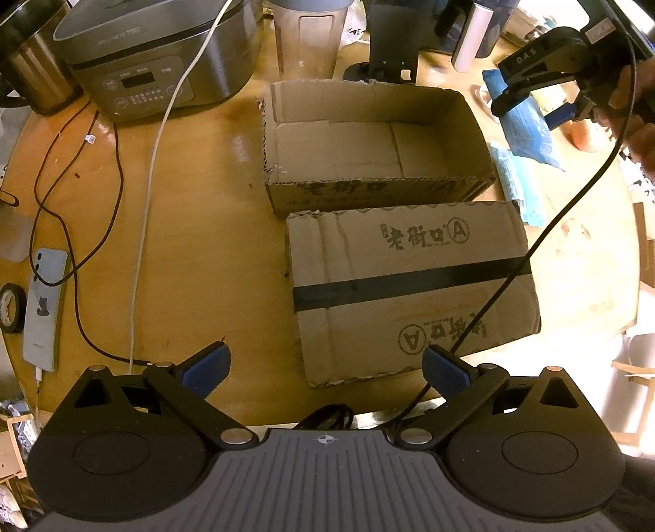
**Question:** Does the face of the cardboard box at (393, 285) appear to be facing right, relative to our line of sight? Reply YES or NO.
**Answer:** YES

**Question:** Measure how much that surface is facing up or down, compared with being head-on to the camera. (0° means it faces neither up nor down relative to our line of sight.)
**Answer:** 10 degrees up

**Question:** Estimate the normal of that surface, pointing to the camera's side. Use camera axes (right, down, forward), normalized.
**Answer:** x=0.09, y=-0.23, z=-0.97

